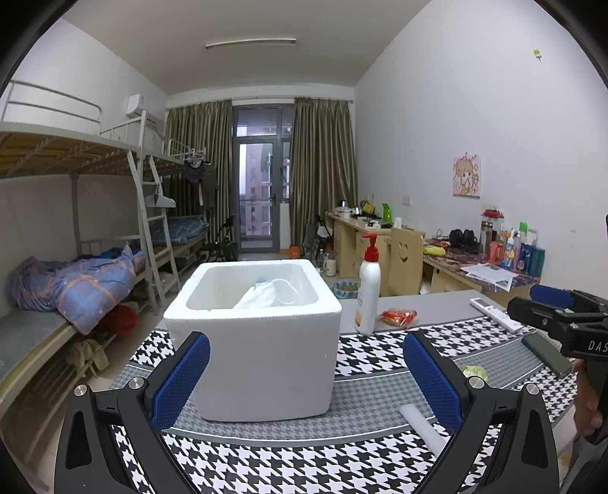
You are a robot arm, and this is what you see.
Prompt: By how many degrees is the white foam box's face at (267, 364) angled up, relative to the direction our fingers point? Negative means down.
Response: -2

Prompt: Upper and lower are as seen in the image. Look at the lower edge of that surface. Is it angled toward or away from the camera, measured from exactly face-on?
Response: Away from the camera

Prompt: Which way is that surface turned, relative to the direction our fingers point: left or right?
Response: Right

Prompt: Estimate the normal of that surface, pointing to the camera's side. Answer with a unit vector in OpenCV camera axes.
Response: (0.18, 0.22, -0.96)

